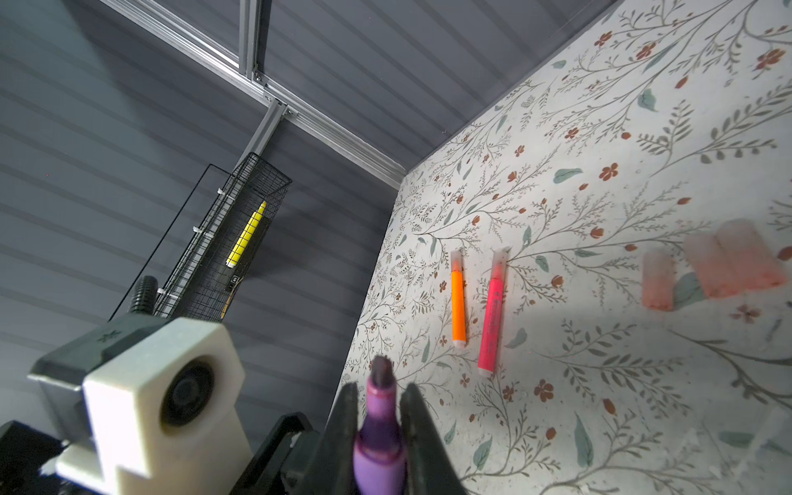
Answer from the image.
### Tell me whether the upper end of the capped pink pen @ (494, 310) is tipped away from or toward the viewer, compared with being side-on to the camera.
away

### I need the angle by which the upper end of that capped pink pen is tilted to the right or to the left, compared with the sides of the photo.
7° right

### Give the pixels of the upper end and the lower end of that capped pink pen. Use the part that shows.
(501, 249) and (486, 374)

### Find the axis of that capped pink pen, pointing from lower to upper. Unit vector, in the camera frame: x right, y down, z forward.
(0.26, -0.88, 0.39)

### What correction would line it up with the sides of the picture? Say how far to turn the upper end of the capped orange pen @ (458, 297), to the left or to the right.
turn it 3° right

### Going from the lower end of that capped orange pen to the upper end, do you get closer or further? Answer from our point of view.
further

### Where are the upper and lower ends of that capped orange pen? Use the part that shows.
(456, 250) and (460, 347)

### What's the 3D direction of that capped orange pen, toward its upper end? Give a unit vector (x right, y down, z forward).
(0.10, -0.78, 0.62)

